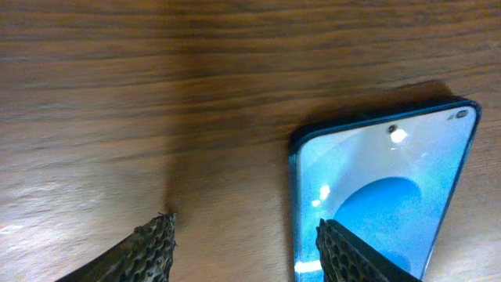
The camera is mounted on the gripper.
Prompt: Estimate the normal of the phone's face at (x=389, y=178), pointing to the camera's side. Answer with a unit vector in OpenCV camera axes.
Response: x=0.18, y=0.45, z=-0.88

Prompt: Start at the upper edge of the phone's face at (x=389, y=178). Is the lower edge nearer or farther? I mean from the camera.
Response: Farther.

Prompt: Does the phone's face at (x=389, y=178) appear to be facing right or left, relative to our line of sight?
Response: Right.

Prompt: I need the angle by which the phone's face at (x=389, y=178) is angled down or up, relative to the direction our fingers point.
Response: 1 degree down.

